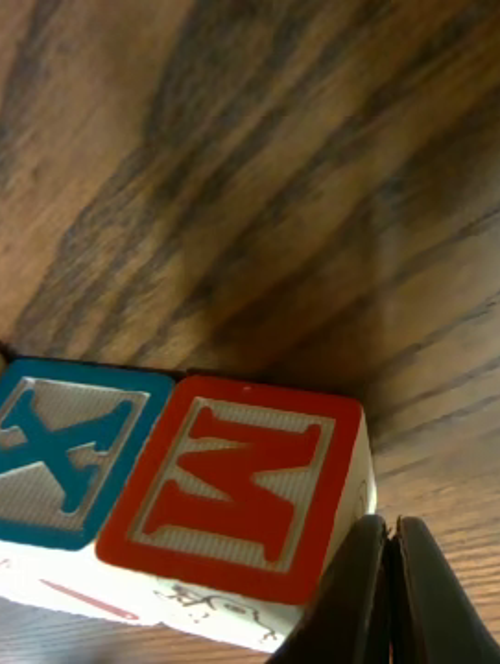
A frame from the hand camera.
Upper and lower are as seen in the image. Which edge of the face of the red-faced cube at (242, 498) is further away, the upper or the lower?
the upper edge
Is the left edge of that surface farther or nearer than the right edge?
farther
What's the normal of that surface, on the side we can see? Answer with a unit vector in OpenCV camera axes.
x=-0.14, y=-0.65, z=-0.75
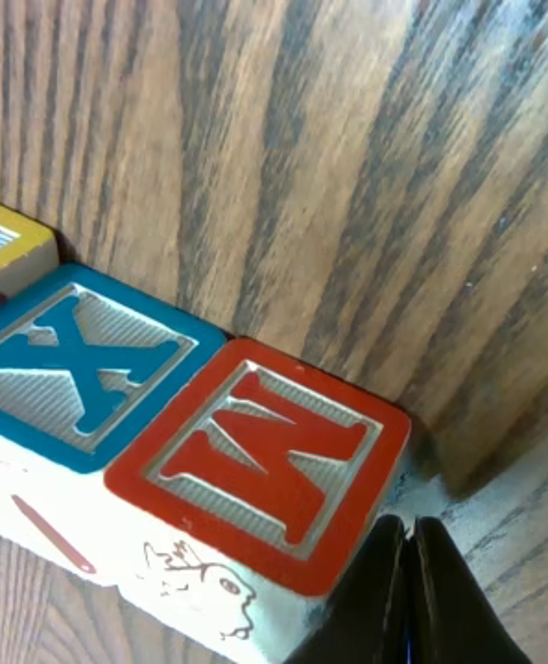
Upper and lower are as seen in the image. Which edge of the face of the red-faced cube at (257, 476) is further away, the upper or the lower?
the upper edge
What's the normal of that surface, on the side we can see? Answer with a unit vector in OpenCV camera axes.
x=0.04, y=-0.64, z=-0.77
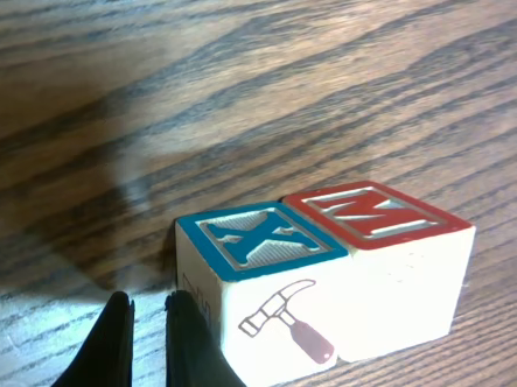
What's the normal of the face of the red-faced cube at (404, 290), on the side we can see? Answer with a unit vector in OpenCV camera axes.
x=0.47, y=0.35, z=-0.81
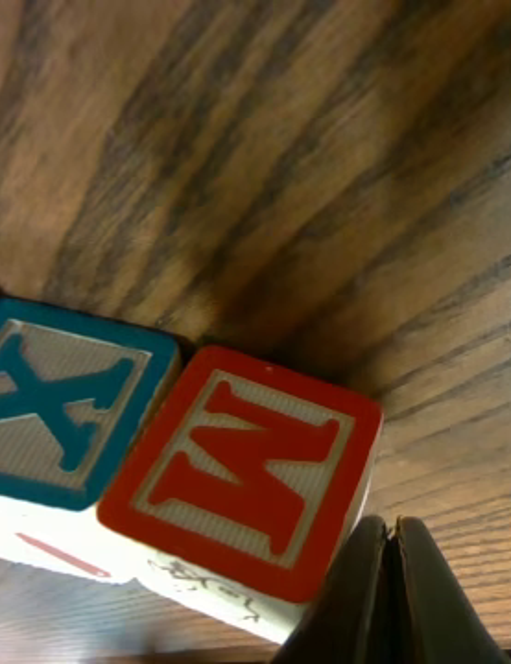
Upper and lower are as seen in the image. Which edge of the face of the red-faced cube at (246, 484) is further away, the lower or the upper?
the upper edge
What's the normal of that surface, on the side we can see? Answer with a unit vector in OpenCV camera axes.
x=-0.02, y=-0.57, z=-0.82
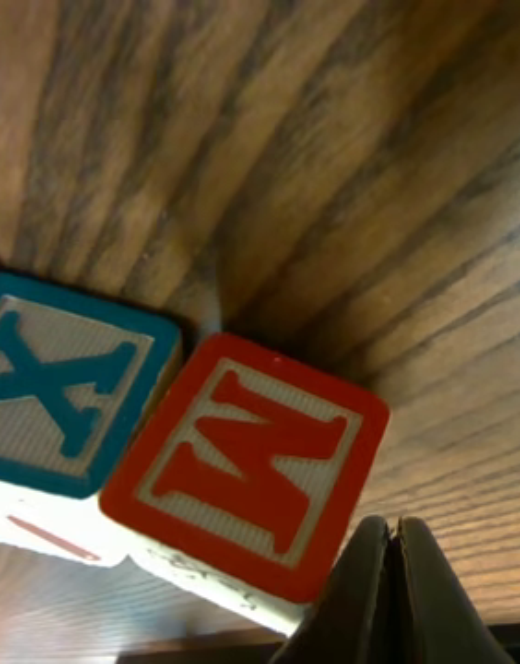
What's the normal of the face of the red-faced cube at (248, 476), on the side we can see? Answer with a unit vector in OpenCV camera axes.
x=0.06, y=-0.49, z=-0.87
